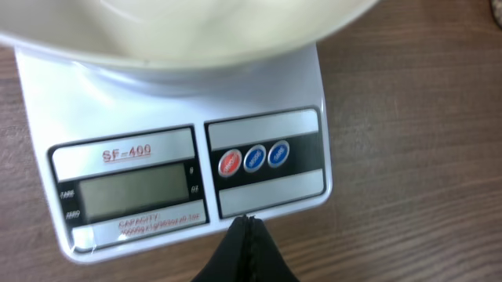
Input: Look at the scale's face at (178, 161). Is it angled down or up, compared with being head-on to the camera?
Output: down
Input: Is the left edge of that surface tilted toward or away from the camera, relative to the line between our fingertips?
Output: toward
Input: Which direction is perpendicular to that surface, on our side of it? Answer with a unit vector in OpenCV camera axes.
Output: x=0.26, y=0.09, z=-0.96
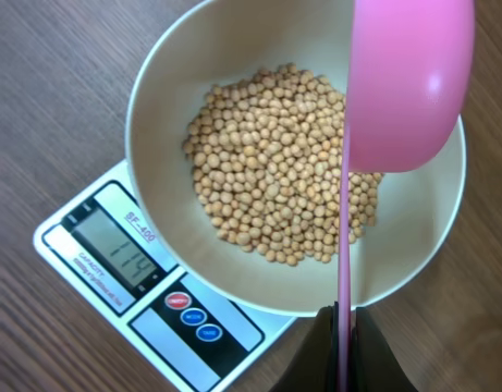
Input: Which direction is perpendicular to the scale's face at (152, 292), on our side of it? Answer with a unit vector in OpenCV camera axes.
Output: x=-0.08, y=-0.02, z=-1.00
